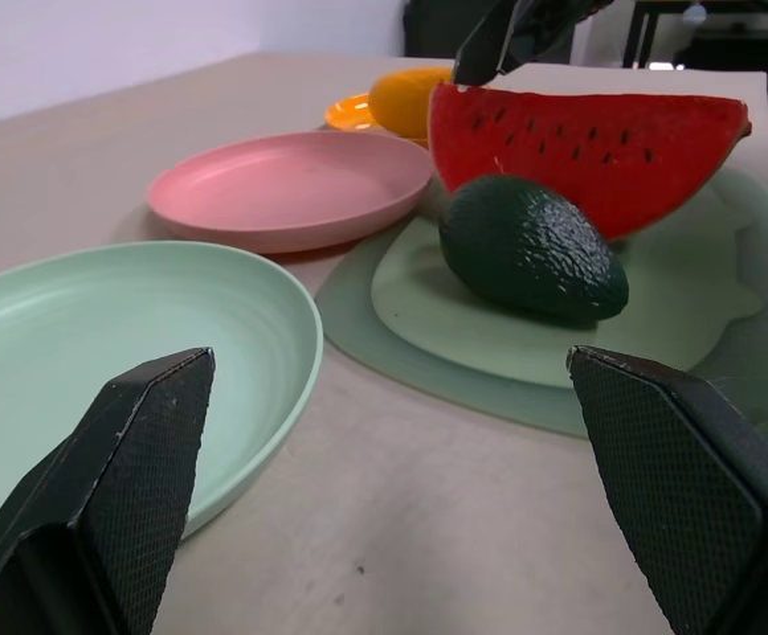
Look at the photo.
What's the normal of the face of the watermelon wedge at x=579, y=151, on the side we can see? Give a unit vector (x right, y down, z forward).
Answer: (-0.46, 0.13, -0.88)
